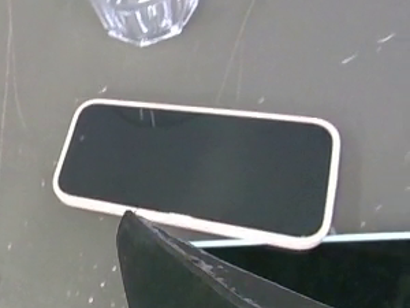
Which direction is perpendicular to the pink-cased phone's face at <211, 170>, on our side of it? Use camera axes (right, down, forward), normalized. x=-0.05, y=-0.43, z=-0.90
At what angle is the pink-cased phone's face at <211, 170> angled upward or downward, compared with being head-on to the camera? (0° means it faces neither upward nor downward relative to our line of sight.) upward by 24 degrees
